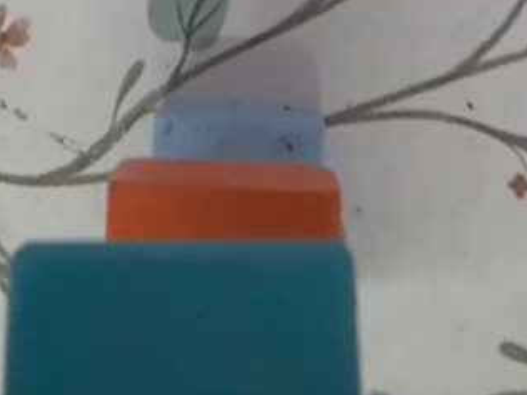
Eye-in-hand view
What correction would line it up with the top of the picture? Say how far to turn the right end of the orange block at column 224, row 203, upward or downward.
turn it 1 degree up
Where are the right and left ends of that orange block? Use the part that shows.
column 341, row 206 and column 108, row 201
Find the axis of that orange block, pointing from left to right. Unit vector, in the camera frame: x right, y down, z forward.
[1.00, 0.01, 0.02]
